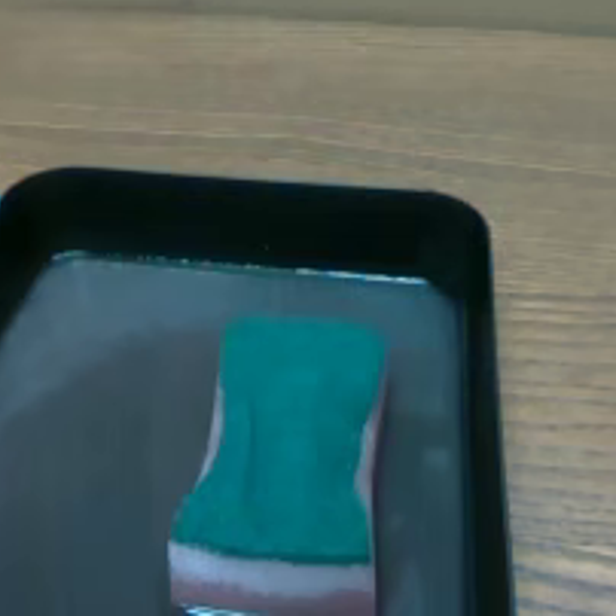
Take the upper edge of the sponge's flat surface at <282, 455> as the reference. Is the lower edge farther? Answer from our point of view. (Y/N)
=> N
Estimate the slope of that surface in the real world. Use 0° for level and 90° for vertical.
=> 1°
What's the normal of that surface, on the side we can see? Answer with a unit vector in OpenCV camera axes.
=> (0.02, -0.77, -0.64)
